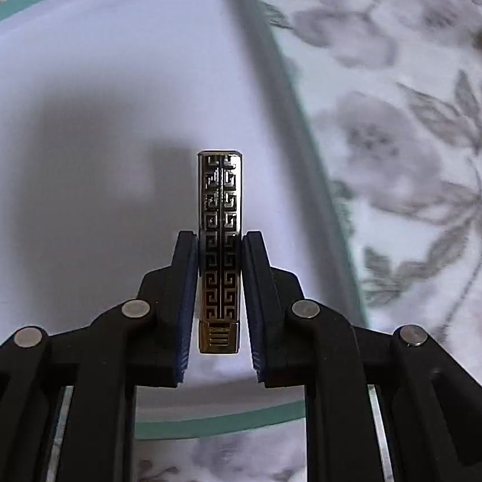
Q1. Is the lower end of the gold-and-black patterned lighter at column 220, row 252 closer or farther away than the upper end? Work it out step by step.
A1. Ends: lower column 220, row 353; upper column 220, row 151
Axis, upper to lower (right, down, forward): (0.00, 0.98, 0.21)
Result: farther away

